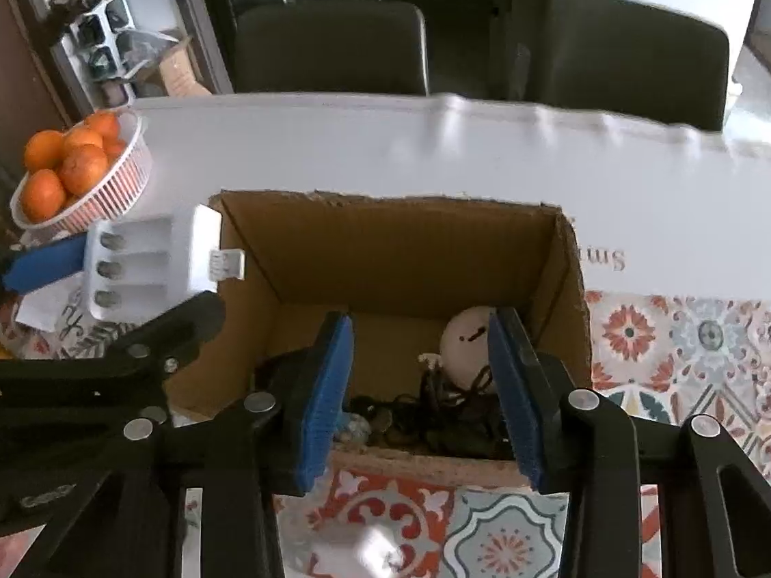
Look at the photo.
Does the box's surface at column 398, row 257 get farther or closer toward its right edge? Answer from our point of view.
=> Closer
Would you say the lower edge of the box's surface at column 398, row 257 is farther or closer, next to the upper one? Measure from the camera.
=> Farther
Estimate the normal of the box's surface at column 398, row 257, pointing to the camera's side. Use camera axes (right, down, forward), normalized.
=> (-0.17, 0.85, -0.51)
